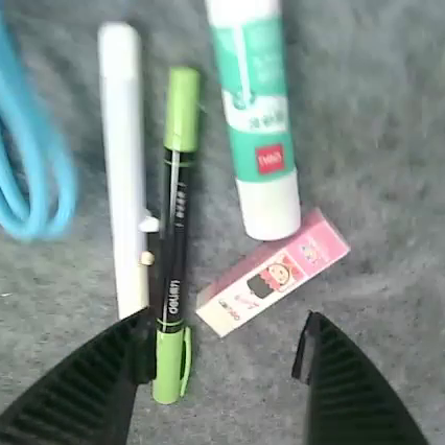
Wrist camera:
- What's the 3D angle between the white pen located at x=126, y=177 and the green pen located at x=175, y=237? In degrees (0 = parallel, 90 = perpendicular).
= 5°
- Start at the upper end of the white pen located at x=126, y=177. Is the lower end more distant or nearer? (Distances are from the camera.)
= more distant
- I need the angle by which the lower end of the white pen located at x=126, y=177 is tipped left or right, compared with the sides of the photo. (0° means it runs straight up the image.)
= right by 5°
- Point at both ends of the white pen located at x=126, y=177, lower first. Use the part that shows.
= x=138, y=316 and x=113, y=22
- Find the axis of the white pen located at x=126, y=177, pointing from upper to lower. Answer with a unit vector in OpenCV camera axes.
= x=-0.01, y=0.93, z=0.38
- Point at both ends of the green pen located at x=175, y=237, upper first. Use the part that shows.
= x=184, y=66 and x=167, y=403
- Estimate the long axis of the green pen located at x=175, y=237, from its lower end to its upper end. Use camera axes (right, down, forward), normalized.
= x=0.09, y=-0.92, z=-0.38
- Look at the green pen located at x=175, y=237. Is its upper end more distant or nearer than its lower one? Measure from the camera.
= nearer
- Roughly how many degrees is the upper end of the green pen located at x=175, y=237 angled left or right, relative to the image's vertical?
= right by 3°
